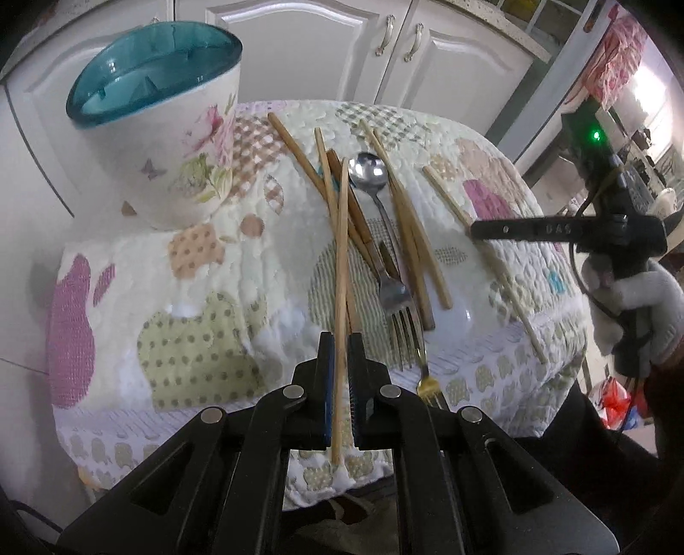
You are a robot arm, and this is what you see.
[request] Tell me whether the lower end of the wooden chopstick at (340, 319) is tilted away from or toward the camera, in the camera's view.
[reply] Toward
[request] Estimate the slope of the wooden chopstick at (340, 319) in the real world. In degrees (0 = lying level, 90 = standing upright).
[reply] 2 degrees
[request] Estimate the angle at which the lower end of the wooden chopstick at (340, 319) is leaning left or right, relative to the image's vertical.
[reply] Left by 1 degree
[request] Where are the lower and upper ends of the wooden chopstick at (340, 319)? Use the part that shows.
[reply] (337, 464) and (343, 172)
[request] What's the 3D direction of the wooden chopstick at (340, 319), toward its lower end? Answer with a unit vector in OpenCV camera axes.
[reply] [-0.02, 0.91, -0.41]
